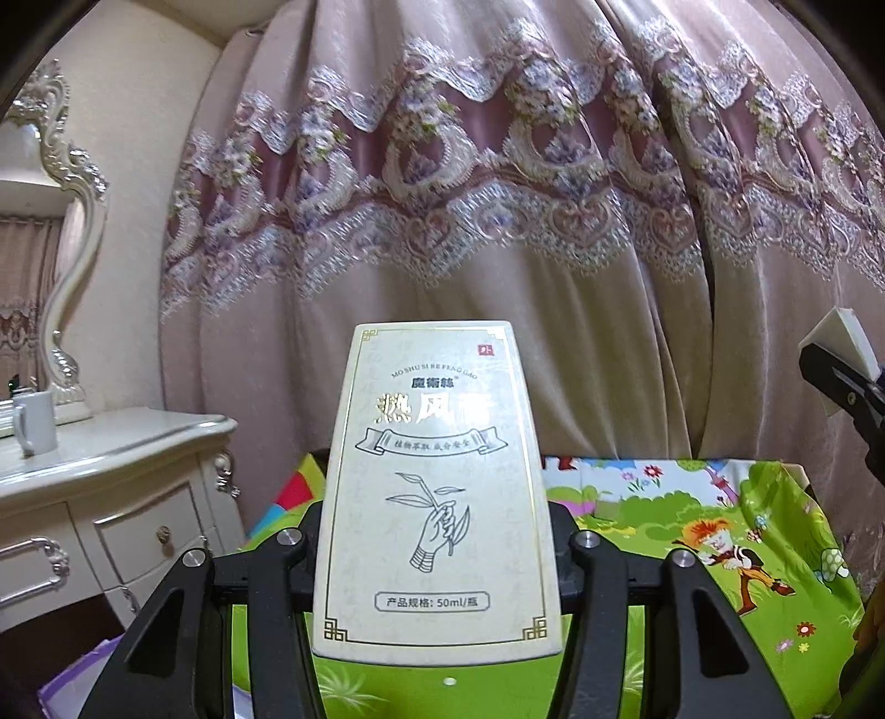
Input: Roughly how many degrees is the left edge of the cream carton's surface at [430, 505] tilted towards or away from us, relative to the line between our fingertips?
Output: 3 deg away.
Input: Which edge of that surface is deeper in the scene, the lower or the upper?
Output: Upper.
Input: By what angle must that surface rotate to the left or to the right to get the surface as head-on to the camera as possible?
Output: Turn it 3 deg right.
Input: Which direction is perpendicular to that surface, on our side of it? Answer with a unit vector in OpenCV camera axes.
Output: (-0.02, -0.64, -0.77)
